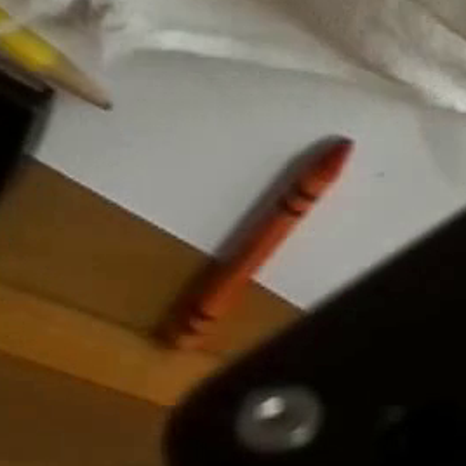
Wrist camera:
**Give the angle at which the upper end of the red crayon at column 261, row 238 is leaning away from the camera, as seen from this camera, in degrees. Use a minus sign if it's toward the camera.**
-43

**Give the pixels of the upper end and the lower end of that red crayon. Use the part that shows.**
column 347, row 137 and column 167, row 347

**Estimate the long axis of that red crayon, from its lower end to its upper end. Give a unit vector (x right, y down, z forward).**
(0.46, -0.57, -0.68)

